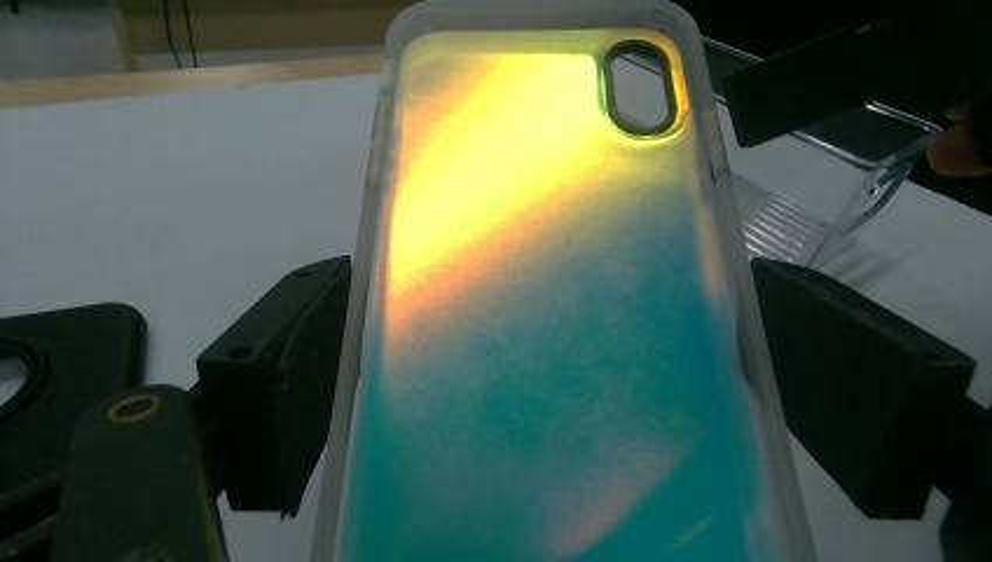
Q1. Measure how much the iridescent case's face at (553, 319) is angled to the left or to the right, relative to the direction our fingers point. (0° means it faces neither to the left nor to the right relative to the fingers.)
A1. to the left by 2°

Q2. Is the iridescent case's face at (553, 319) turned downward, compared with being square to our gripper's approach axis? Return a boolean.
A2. false

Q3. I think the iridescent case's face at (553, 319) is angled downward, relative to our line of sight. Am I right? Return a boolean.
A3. false

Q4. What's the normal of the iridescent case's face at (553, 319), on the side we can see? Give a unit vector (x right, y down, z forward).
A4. [-0.03, -0.32, -0.95]

